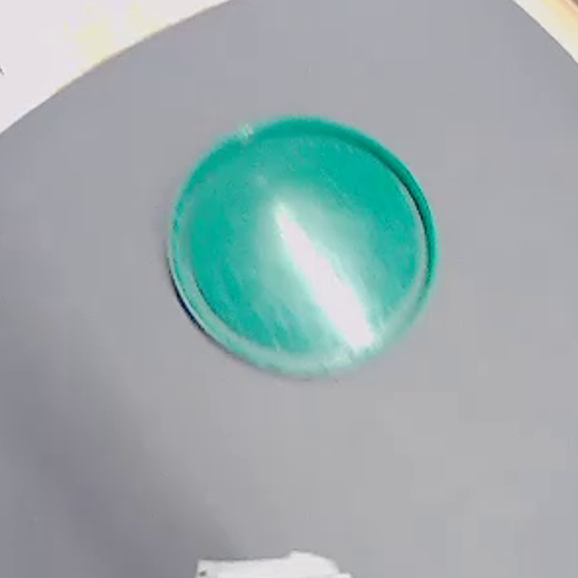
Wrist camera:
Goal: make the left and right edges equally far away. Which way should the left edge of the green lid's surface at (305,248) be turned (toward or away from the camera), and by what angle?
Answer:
turn it away from the camera by 5 deg
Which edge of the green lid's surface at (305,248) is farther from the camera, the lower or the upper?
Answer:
upper
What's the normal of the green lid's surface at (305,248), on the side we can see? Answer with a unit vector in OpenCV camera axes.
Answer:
x=0.06, y=-0.24, z=-0.97
